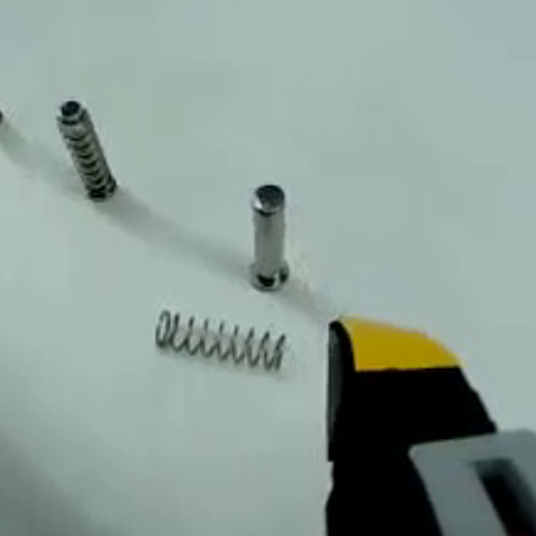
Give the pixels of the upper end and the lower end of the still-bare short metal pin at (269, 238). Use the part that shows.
(268, 186) and (269, 290)
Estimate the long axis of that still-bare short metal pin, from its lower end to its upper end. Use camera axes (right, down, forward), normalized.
[-0.01, -0.49, -0.87]
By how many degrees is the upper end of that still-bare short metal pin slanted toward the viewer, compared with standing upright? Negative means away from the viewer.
0
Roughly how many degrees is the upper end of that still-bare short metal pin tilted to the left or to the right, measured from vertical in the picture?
1° left.
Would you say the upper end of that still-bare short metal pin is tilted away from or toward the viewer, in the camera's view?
Toward.
